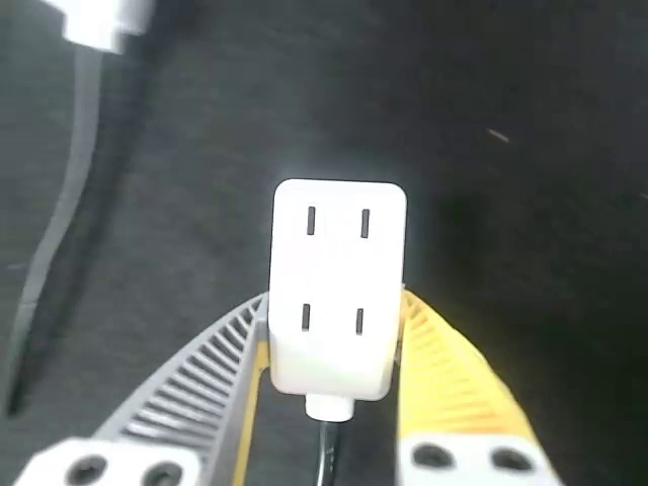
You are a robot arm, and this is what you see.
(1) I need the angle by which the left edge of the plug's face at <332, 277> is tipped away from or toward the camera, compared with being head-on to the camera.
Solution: 6 degrees away from the camera.
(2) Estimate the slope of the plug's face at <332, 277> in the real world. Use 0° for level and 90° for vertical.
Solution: 5 degrees.
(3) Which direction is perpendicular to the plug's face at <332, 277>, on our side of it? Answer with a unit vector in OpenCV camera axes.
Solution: x=-0.12, y=-0.02, z=-0.99
